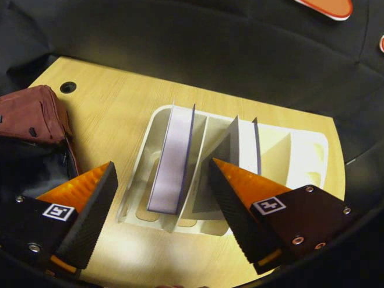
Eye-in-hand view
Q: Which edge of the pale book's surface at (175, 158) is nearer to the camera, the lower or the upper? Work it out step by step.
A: Normal (right, down, forward): (0.21, -0.38, -0.90)
Result: Lower
